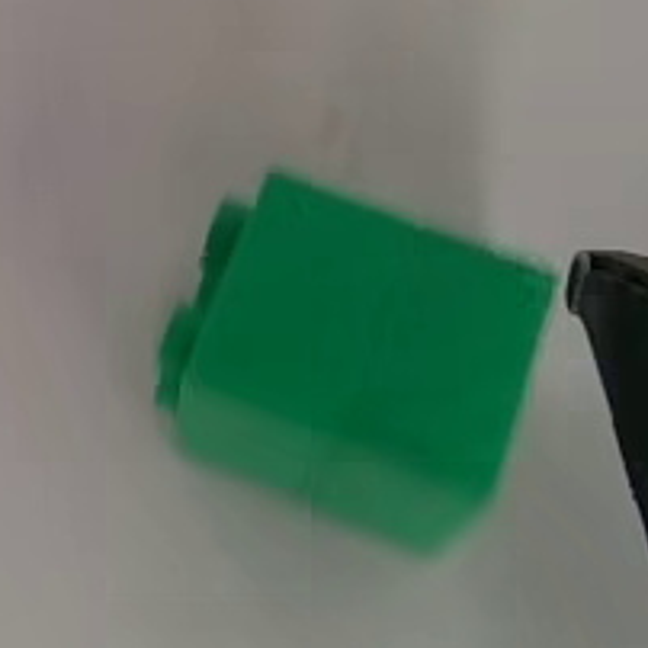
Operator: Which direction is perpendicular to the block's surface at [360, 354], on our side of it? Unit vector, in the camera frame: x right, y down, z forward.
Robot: x=0.06, y=-0.36, z=-0.93
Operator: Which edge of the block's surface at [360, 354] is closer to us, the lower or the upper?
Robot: Lower
